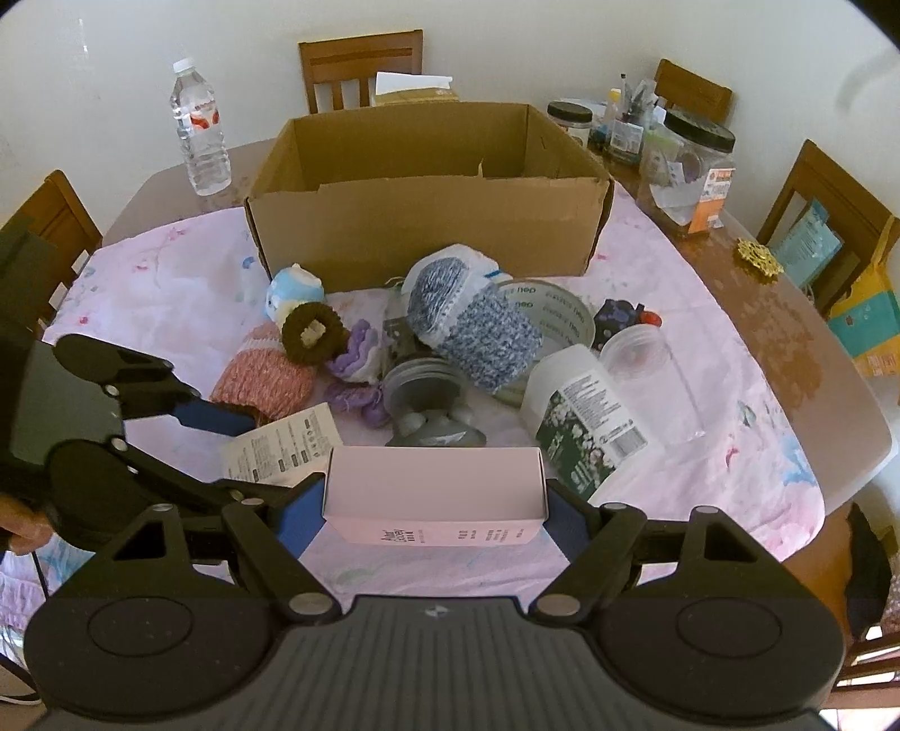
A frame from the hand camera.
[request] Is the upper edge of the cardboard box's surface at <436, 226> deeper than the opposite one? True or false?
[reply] false
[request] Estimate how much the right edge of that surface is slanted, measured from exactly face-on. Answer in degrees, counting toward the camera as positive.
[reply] -8
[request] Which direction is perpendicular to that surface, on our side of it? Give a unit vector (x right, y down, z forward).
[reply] (0.13, 0.80, -0.58)
